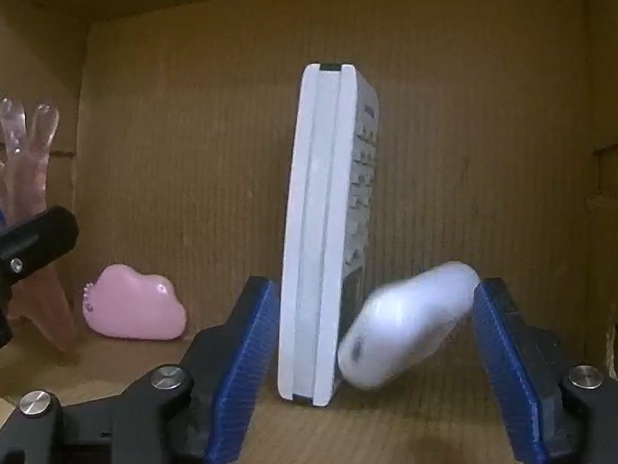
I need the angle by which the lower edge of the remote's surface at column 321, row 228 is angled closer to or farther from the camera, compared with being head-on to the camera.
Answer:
4 degrees farther
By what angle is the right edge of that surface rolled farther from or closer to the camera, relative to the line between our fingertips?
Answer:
11 degrees closer
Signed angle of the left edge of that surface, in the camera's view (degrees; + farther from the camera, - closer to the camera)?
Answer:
17
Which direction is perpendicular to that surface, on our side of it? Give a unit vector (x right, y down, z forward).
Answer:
(-0.32, 0.08, -0.94)
